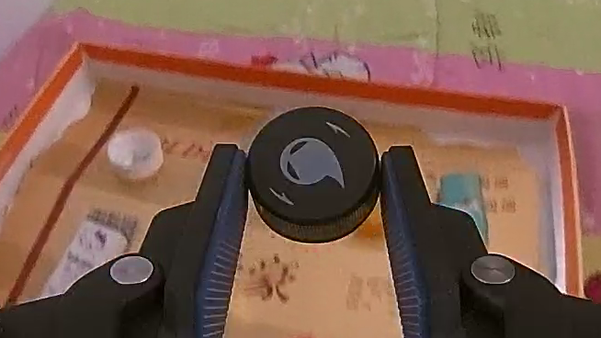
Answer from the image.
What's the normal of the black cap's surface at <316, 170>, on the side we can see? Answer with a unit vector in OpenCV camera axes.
(-0.05, -0.38, -0.92)
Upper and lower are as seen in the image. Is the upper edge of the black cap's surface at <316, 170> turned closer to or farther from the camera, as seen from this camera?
farther
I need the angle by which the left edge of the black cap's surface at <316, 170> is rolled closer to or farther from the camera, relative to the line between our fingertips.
1° farther
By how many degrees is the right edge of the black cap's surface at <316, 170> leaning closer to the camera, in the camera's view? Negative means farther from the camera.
1
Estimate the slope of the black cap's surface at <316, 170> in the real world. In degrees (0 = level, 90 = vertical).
15°
